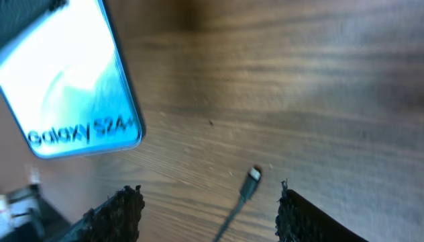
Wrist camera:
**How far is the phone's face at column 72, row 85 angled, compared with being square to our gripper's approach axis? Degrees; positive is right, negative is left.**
-8

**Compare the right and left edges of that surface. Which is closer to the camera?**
right

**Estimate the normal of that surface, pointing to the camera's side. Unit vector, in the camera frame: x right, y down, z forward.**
[-0.14, 0.30, -0.94]

